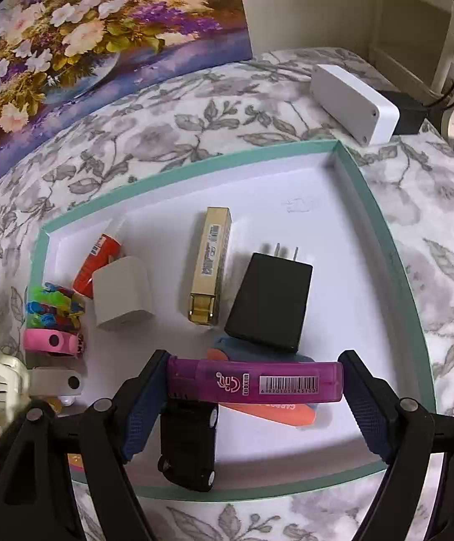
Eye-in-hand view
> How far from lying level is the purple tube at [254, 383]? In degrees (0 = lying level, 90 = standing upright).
4 deg.
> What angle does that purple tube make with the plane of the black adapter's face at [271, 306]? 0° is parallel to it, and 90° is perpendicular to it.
2 deg.
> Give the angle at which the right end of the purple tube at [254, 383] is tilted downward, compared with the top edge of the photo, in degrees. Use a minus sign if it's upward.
1
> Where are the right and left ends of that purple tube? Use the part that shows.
[342, 381] and [166, 378]
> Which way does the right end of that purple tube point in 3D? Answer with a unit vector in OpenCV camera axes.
[0.99, 0.00, -0.14]
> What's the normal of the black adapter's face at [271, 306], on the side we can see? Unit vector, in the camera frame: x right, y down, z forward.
[-0.16, -0.44, -0.89]
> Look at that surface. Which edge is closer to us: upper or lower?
Lower.
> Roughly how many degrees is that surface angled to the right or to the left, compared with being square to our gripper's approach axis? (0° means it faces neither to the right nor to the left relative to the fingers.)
Left by 5 deg.
